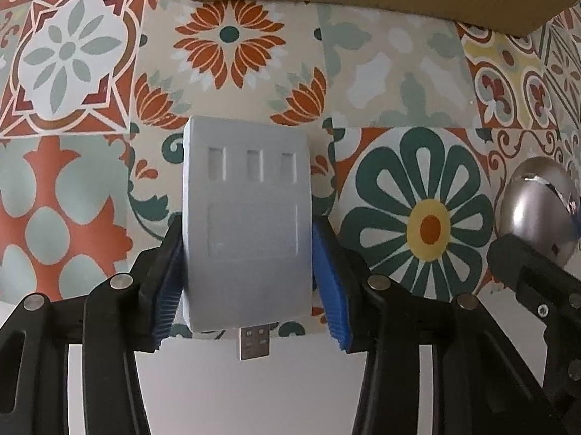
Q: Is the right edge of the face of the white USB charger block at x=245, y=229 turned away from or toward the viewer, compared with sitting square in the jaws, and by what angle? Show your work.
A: Normal (right, down, forward): (0.39, -0.01, -0.92)
Line between the fingertips: (0.99, -0.01, 0.14)
Result: 15 deg away from the viewer
